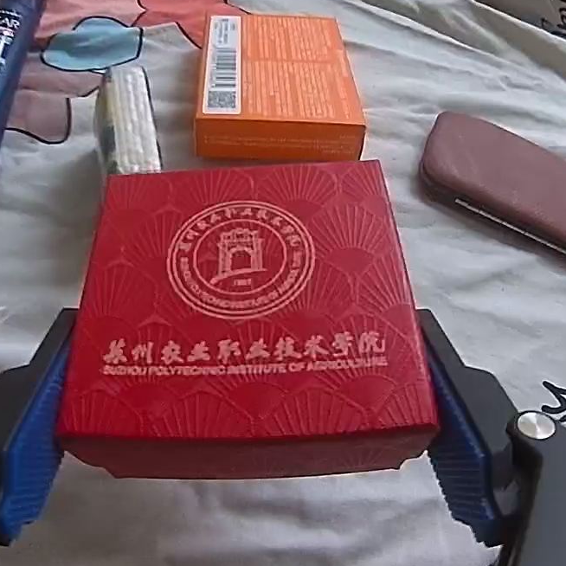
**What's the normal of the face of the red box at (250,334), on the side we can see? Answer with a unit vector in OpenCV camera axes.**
[-0.03, -0.55, -0.83]

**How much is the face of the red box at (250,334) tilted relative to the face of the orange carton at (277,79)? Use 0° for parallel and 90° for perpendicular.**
8 degrees

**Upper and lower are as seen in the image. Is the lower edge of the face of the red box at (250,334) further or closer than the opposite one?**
closer

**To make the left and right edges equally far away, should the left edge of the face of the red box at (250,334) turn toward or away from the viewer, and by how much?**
turn it toward the viewer by 5 degrees

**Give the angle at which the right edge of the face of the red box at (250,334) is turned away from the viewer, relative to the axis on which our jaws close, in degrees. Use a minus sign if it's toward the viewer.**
-5

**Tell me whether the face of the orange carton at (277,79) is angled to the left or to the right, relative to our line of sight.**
right

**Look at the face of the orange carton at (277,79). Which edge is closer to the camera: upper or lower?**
lower

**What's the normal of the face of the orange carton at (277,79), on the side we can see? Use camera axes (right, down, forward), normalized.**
[0.11, -0.54, -0.84]

